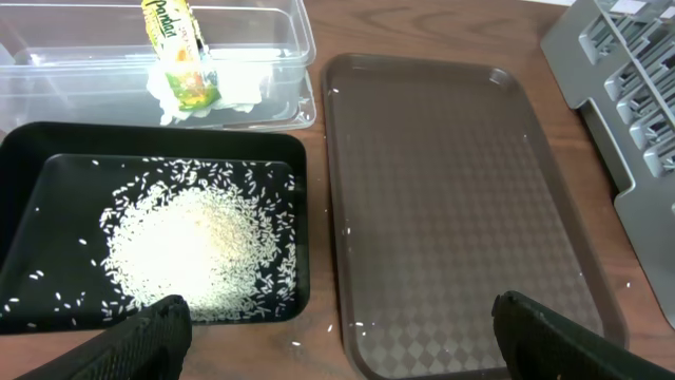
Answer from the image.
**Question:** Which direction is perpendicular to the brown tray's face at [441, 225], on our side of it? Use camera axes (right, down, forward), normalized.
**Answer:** (0.17, -0.46, -0.87)

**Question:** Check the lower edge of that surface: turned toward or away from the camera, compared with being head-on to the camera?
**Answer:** toward the camera

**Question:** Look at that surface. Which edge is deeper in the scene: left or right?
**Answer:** the right edge

